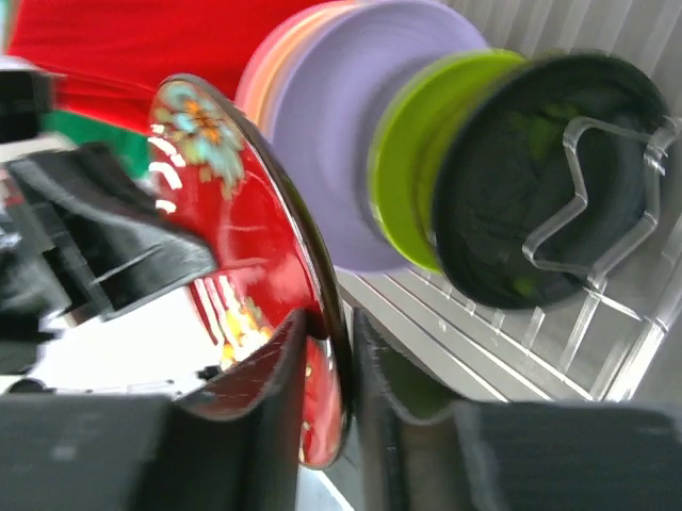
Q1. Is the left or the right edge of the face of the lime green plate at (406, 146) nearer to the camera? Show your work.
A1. Normal (right, down, forward): [0.18, 0.36, -0.92]
Result: The left edge.

